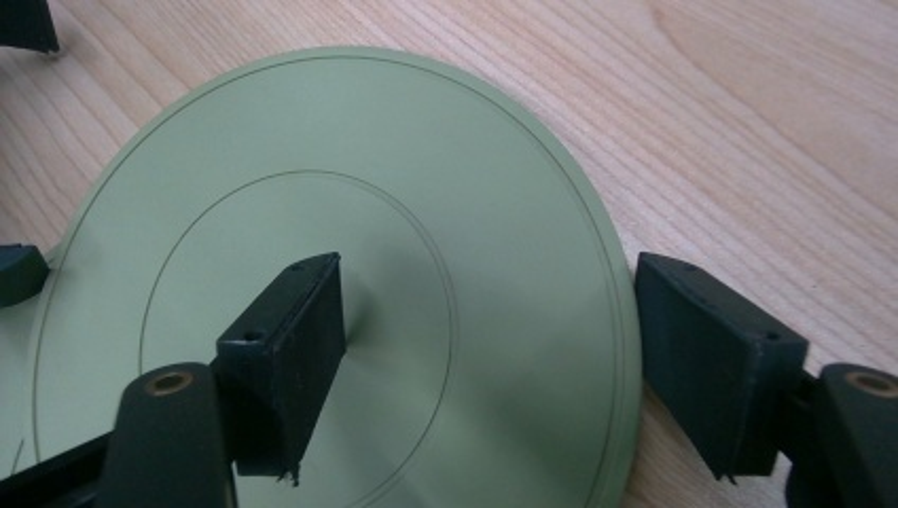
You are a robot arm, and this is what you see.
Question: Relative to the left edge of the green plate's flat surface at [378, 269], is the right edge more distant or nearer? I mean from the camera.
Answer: nearer

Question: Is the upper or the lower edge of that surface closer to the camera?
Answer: the lower edge

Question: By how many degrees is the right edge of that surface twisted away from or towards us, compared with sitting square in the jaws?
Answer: 11° towards us

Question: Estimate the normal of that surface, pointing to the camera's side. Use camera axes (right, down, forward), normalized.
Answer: x=-0.19, y=-0.21, z=-0.96

